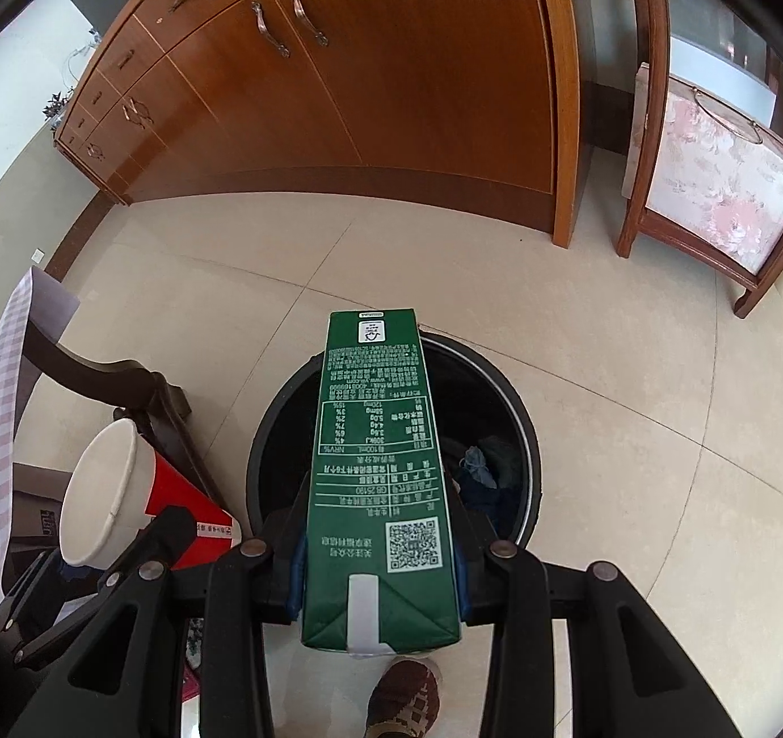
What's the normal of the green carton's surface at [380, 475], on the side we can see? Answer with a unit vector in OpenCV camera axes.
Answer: (-0.07, -0.70, -0.71)
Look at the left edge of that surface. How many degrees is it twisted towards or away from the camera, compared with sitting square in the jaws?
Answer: 6° away
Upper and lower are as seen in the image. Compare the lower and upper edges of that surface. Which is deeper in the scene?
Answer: upper
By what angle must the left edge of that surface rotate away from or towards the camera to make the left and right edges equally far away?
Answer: turn it 6° towards the camera
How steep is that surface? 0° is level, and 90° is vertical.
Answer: 24°
